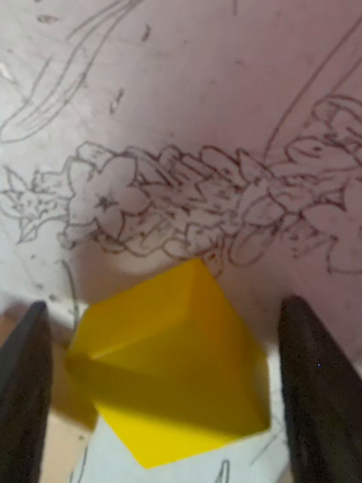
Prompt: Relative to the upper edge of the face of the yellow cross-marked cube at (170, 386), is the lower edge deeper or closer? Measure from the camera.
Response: Deeper

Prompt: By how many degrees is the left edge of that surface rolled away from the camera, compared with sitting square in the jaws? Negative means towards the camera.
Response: 11

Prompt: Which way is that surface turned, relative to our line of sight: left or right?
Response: Left

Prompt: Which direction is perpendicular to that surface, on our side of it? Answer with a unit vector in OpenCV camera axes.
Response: (-0.16, 0.61, -0.78)

